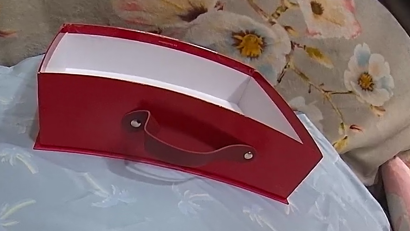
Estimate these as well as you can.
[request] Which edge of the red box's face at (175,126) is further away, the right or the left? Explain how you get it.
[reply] Normal (right, down, forward): [0.21, 0.50, -0.84]
Result: The right edge.
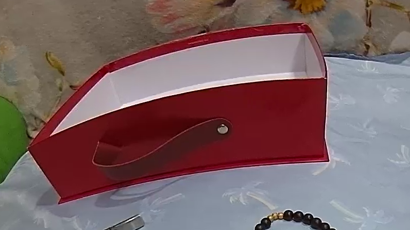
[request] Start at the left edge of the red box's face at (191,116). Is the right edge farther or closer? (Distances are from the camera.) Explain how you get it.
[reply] Normal (right, down, forward): [-0.15, 0.48, -0.87]
Result: Closer.
